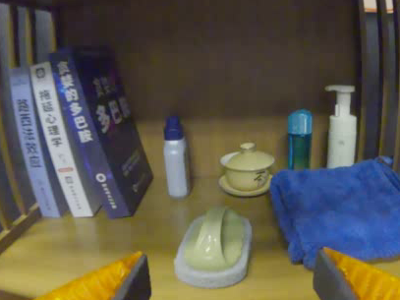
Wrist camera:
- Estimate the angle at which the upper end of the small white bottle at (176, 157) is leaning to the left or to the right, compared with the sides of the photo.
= To the left by 6°.
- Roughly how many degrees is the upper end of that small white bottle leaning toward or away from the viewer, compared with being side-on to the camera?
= Toward the viewer by 4°.
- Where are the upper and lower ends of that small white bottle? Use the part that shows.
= (172, 115) and (180, 198)
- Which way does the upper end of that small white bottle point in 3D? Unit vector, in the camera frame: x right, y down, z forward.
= (-0.08, -1.00, -0.05)
